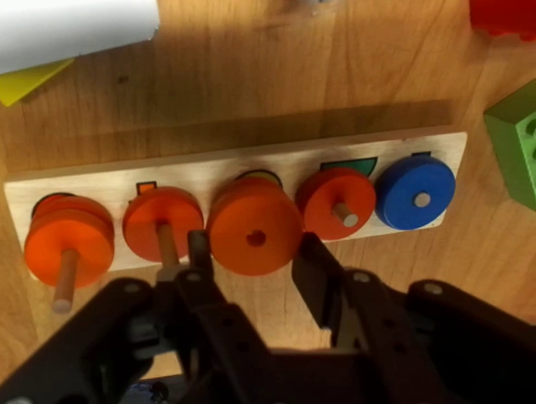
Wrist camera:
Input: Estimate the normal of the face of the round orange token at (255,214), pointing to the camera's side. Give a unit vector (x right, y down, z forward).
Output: x=0.21, y=0.28, z=-0.94
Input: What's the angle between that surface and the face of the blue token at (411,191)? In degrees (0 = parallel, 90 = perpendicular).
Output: 14 degrees.
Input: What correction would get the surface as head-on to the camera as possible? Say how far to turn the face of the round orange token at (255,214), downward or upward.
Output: Turn it upward by 19 degrees.
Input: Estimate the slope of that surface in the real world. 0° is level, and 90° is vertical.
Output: 14 degrees.
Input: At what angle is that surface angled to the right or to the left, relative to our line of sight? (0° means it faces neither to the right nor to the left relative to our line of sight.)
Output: To the right by 11 degrees.
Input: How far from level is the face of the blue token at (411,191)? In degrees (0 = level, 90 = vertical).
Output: 1 degree.
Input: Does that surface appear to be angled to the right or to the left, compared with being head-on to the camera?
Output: To the right.
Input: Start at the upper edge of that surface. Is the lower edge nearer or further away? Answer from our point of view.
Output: Further away.
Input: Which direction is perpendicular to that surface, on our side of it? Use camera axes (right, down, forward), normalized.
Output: x=0.29, y=0.49, z=-0.82
